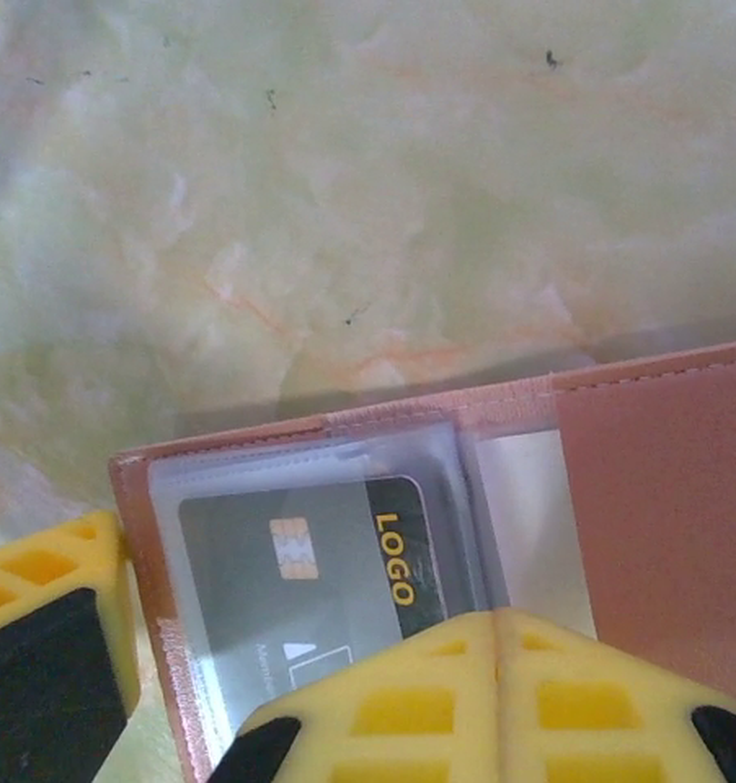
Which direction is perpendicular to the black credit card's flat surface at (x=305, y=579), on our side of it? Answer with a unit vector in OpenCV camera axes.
x=-0.56, y=0.13, z=-0.82
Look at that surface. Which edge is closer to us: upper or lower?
the upper edge
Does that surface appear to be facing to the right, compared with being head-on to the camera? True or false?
false
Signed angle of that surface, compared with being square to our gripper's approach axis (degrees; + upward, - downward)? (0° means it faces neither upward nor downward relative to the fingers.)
17
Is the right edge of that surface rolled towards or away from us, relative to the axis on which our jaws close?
towards us
